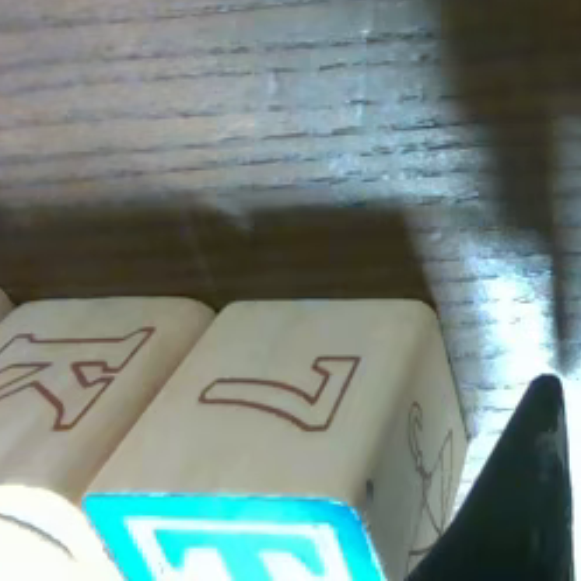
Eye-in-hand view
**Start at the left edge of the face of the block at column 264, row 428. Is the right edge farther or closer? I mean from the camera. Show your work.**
Normal (right, down, forward): [-0.28, -0.77, -0.57]
Result: closer

